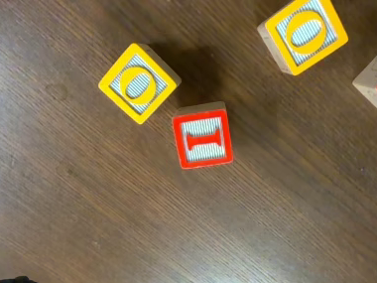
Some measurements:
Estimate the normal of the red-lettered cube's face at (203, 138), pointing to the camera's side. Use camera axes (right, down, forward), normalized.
x=-0.08, y=0.25, z=-0.97
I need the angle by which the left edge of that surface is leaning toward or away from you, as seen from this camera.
away from me by 2°
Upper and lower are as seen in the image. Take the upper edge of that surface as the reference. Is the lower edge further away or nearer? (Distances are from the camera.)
further away
